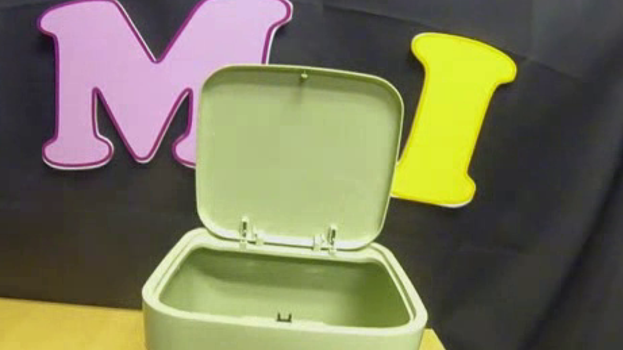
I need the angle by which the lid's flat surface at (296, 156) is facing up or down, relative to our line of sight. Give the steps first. Normal (right, down, forward): x=0.00, y=0.21, z=-0.98
Result: Down by 9 deg.
